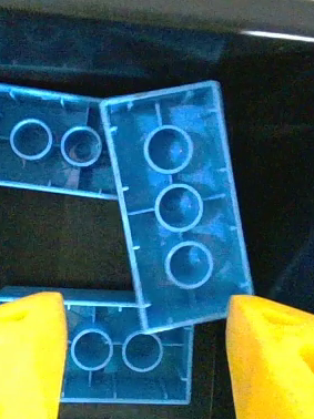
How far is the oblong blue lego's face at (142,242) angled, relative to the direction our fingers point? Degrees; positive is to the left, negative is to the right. 1
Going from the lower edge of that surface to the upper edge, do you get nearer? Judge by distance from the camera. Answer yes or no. Yes
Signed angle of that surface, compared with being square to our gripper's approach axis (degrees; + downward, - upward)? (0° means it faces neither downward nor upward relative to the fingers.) -29
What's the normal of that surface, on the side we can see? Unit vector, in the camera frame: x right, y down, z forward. [0.01, 0.07, -1.00]
